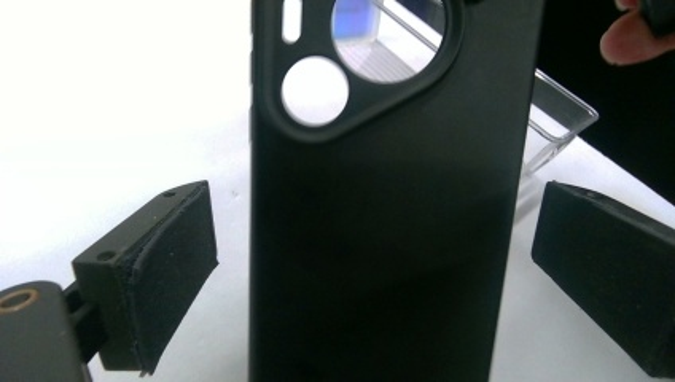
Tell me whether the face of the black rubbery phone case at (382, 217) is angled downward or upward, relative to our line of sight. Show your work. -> Normal (right, down, forward): (0.02, 0.20, -0.98)
Result: Down
